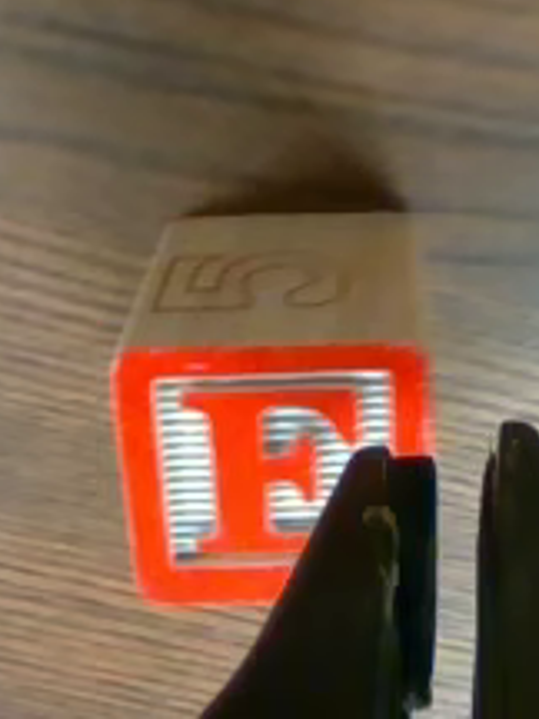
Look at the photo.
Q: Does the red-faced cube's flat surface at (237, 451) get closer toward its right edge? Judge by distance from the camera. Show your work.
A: Normal (right, down, forward): (-0.12, 0.37, -0.92)
Result: yep
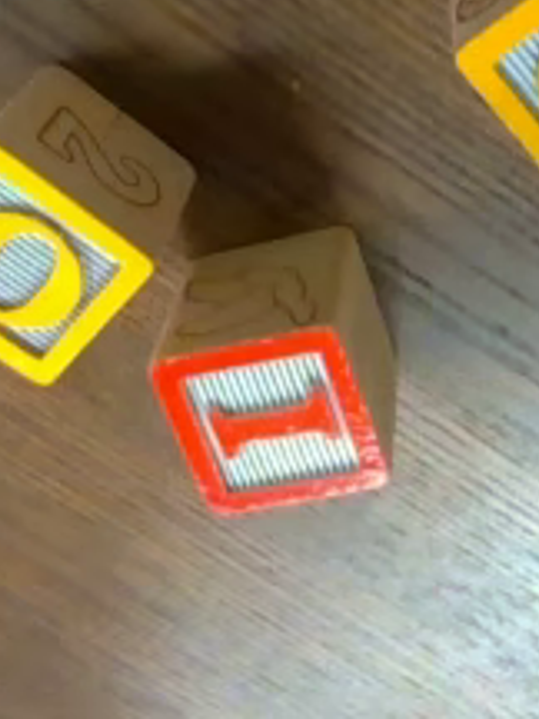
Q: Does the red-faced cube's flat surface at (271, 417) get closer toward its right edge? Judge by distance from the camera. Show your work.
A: Normal (right, down, forward): (-0.13, 0.58, -0.81)
Result: yep
